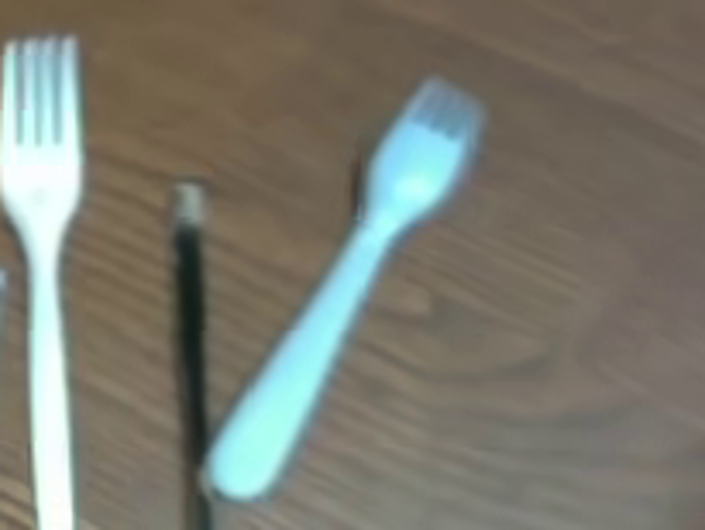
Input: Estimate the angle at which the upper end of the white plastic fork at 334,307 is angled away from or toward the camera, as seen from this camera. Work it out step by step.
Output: Ends: upper 459,90; lower 224,495
Axis, lower to upper (right, down, forward): x=0.41, y=-0.77, z=0.49
Result: 28° away
